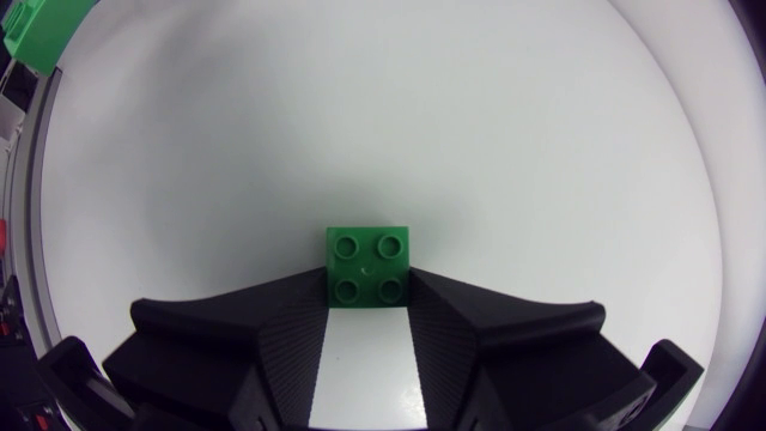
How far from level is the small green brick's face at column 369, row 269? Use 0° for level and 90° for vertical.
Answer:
7°.
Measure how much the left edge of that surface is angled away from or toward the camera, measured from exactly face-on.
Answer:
Toward by 1°.
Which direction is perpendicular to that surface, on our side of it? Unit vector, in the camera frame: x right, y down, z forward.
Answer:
[0.07, -0.05, -1.00]
